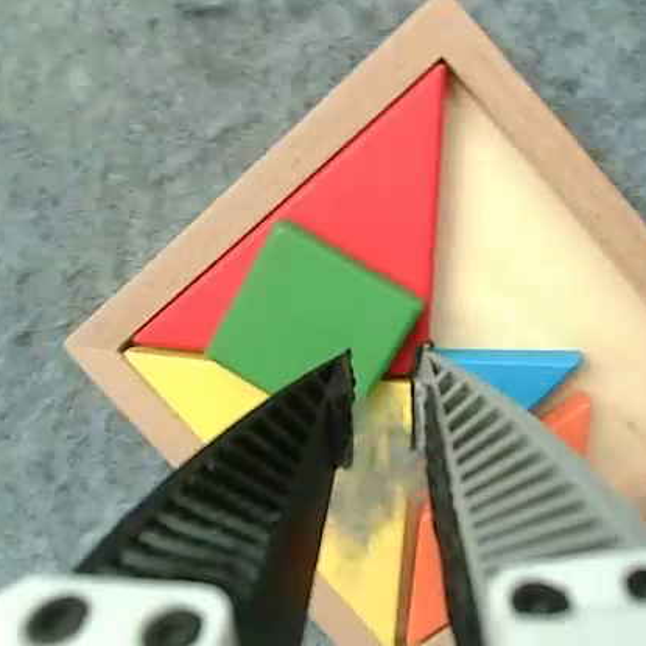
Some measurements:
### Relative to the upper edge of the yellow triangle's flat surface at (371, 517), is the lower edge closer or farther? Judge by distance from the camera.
farther

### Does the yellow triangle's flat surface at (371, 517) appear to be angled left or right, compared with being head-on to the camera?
left

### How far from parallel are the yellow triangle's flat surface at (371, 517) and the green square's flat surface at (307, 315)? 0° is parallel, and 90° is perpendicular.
2 degrees

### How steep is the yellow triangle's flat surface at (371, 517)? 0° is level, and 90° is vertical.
1 degree

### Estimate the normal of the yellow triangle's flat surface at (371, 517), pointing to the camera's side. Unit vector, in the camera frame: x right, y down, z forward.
(-0.20, 0.24, -0.95)

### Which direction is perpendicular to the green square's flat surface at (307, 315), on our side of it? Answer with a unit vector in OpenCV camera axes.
(-0.21, 0.21, -0.95)

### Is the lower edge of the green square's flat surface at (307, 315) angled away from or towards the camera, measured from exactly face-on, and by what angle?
away by 12 degrees

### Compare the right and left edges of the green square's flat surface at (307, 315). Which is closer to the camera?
right

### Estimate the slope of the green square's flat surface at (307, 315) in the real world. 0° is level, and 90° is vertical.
2 degrees

